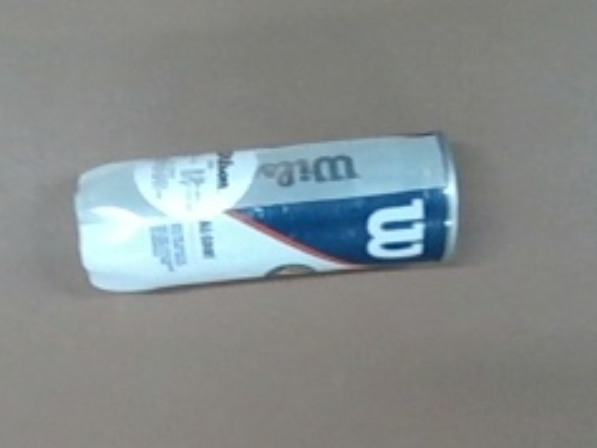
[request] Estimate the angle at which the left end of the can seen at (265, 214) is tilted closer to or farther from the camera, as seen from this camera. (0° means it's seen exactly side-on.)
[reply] 1 deg closer to the camera
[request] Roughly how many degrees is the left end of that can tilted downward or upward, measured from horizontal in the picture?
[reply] 6 deg downward
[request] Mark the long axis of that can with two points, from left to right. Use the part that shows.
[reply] (78, 236) and (457, 193)
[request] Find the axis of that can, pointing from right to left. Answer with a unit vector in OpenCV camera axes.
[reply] [-0.99, 0.10, -0.04]
